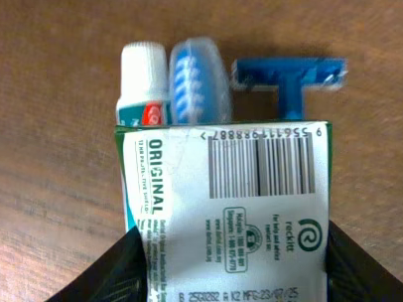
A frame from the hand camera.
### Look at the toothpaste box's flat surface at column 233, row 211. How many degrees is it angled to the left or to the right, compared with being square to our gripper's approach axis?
1 deg right.

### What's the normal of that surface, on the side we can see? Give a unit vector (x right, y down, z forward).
[-0.10, -0.01, -1.00]

